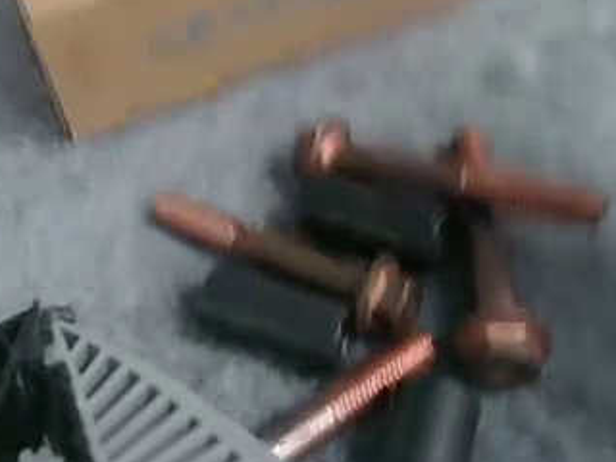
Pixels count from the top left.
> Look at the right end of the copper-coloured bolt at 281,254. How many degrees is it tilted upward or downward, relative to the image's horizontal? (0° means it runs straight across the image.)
down by 21°
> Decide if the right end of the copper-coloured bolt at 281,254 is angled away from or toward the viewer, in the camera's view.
toward
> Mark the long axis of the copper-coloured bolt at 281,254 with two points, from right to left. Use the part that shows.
419,309 and 153,204
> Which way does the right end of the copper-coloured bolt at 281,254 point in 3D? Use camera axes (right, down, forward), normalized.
[0.83, 0.31, -0.47]
